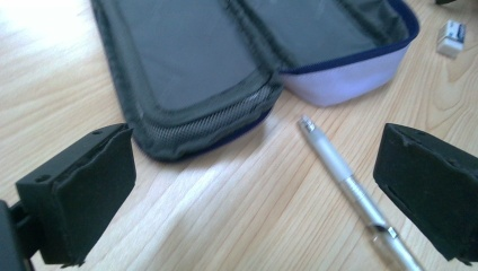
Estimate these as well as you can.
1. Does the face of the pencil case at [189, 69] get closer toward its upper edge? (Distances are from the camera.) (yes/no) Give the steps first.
Normal (right, down, forward): x=-0.10, y=-0.36, z=-0.93
Result: No.
